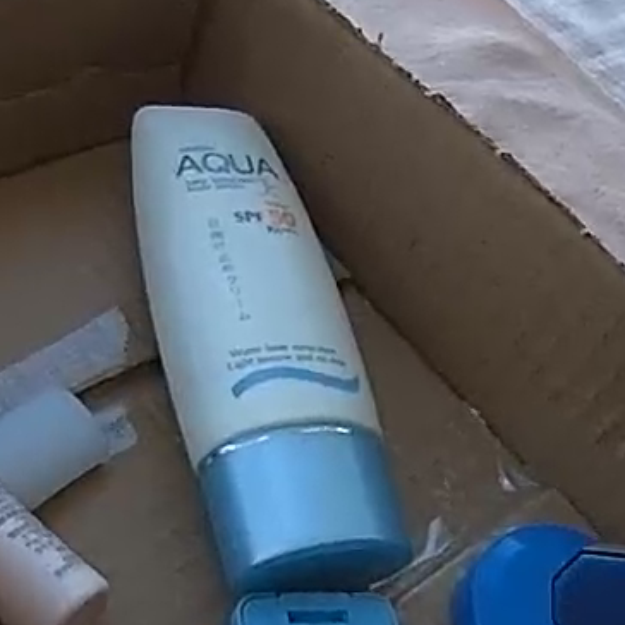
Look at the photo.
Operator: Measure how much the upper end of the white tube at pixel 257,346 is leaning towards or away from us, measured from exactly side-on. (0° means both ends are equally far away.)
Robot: Away from us by 36°
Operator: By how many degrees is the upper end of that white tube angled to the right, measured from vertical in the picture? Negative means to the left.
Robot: -16
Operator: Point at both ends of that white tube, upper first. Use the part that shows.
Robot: 188,94 and 328,598
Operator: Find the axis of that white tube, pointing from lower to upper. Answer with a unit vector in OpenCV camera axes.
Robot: (-0.25, -0.79, 0.56)
